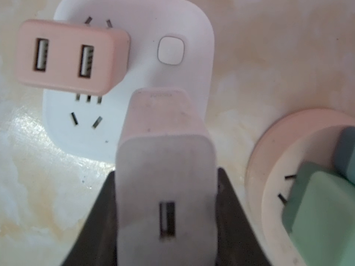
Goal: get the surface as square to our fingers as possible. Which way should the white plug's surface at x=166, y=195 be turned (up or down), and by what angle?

turn it down by 26 degrees

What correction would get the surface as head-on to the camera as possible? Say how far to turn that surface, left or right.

turn it left by 4 degrees

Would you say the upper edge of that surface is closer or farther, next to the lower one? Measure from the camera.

closer

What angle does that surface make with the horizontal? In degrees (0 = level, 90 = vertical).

3 degrees

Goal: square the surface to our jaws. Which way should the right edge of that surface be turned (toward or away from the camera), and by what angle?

turn it toward the camera by 2 degrees

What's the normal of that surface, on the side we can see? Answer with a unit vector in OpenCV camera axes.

x=0.10, y=0.33, z=-0.94

